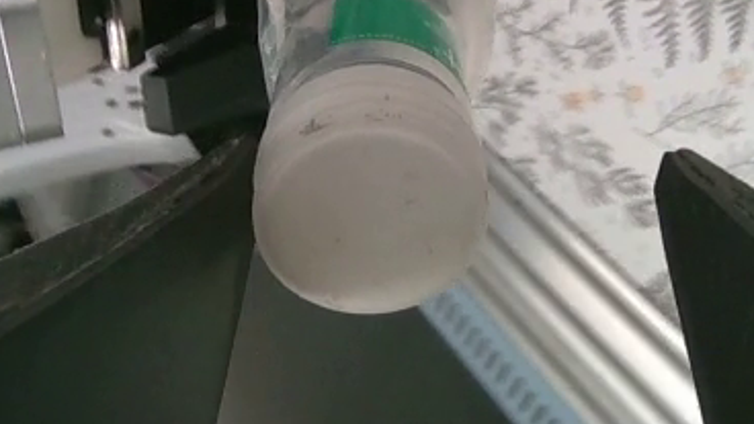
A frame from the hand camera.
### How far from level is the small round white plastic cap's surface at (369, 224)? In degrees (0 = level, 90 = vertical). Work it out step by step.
Normal (right, down, forward): (-0.04, 0.53, -0.85)
Up: (-0.77, 0.12, -0.63)
Result: 51 deg.

